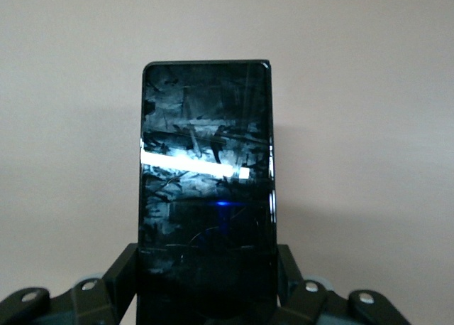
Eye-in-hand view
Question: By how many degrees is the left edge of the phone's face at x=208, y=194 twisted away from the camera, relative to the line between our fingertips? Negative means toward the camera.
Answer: 2

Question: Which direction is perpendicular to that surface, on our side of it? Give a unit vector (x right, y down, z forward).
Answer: (-0.04, -0.10, -0.99)

